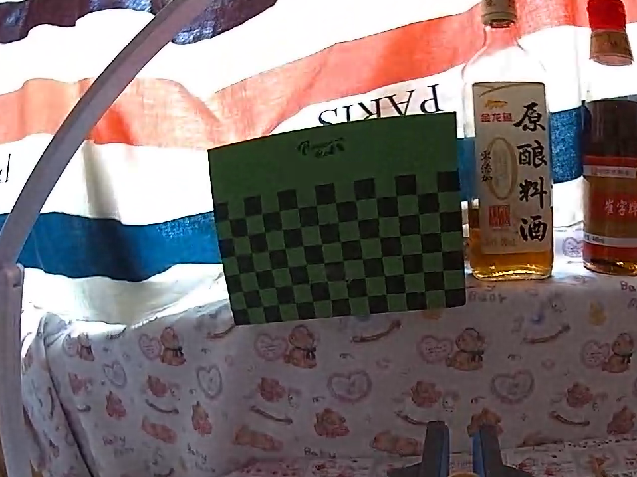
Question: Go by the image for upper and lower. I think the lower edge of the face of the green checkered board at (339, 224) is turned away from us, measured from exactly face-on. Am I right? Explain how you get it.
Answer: Normal (right, down, forward): (-0.24, 0.19, -0.95)
Result: yes

